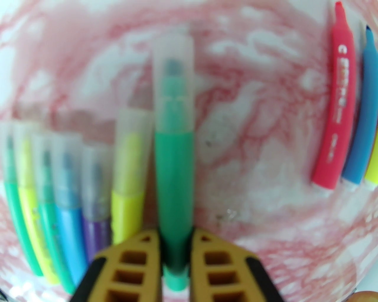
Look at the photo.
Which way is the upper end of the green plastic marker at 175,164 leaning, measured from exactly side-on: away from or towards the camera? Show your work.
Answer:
Ends: upper 172,34; lower 178,290
Axis, lower to upper (right, down, forward): (0.00, -0.97, -0.24)
Result: Towards the camera.
